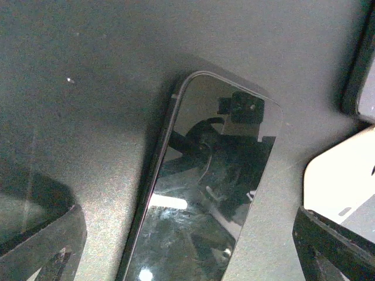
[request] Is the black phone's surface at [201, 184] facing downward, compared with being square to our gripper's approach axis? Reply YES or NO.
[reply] NO
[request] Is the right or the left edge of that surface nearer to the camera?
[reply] Left.
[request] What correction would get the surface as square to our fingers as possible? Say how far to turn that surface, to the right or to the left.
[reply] Turn it 30 degrees left.
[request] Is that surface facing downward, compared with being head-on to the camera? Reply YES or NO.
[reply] YES
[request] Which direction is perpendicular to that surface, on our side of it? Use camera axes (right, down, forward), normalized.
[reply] [0.48, 0.25, -0.84]
